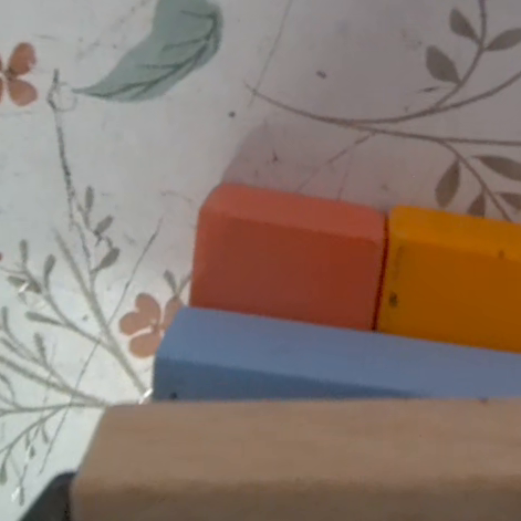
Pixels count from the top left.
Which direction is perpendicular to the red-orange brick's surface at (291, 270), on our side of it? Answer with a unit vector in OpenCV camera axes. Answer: x=-0.13, y=0.33, z=-0.94
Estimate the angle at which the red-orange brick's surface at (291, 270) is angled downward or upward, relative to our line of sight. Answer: downward by 20°
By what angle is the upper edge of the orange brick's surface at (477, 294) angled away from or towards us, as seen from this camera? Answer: towards us by 21°
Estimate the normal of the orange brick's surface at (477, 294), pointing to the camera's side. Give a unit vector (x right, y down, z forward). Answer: x=-0.16, y=0.32, z=-0.93
